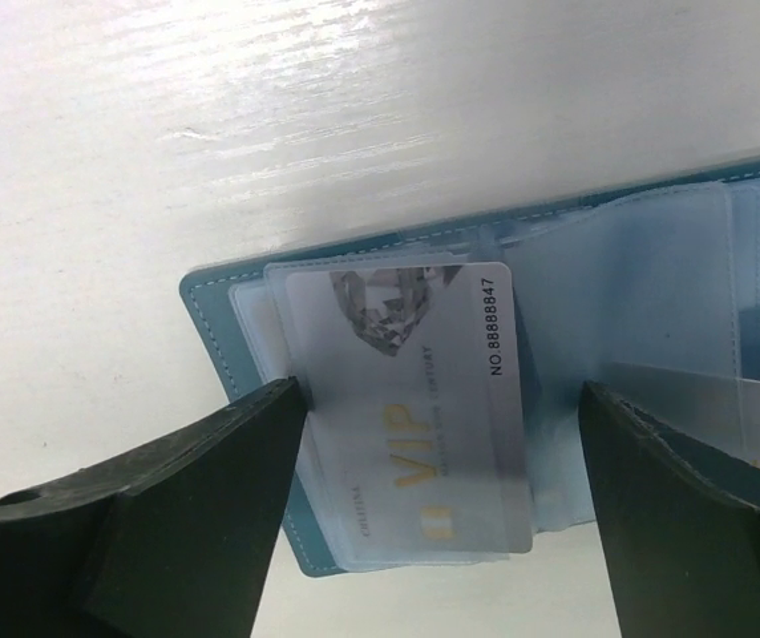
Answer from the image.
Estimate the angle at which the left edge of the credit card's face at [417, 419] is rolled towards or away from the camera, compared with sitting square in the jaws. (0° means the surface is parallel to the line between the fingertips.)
away by 5°
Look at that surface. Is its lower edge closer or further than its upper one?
further
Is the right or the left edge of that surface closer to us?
right
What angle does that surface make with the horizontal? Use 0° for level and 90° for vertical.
6°
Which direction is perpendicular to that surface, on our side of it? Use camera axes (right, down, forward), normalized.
(-0.22, 0.40, -0.89)
